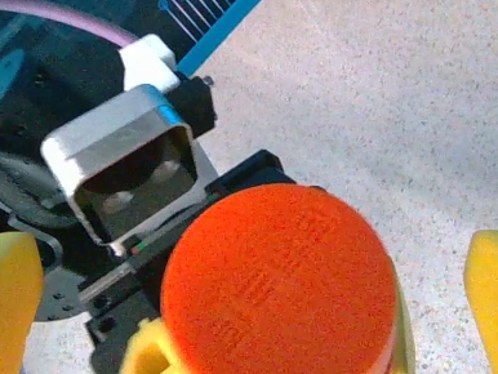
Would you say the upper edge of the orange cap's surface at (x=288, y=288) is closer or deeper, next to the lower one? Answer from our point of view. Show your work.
Normal (right, down, forward): x=-0.07, y=-0.52, z=-0.85
Result: deeper
